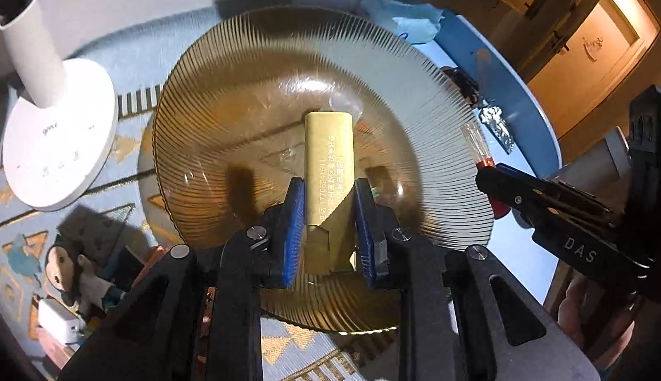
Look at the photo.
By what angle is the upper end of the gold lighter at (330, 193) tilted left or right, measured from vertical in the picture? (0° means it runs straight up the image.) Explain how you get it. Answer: Ends: upper (331, 112); lower (328, 274)
Result: 1 deg right
